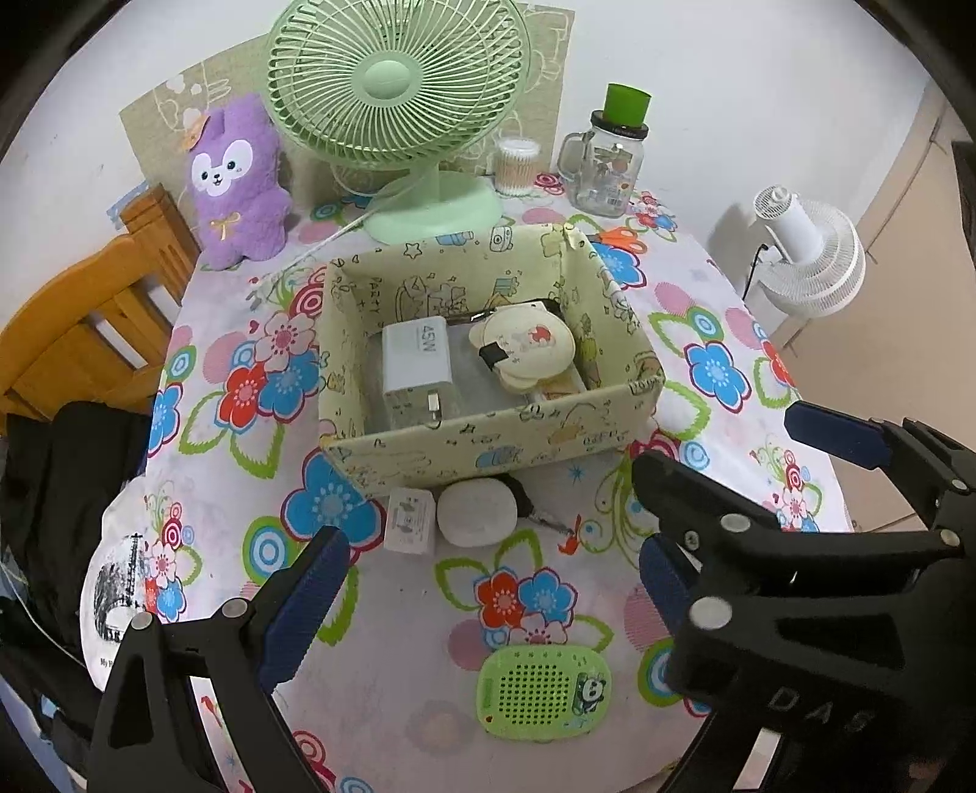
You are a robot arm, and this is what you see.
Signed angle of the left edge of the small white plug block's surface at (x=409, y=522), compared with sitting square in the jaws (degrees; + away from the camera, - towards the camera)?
-2
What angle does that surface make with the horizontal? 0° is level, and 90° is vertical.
0 degrees
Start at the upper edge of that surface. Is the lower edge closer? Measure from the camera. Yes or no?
yes
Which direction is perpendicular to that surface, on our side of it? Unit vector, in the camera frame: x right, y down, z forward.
(0.04, -0.49, -0.87)
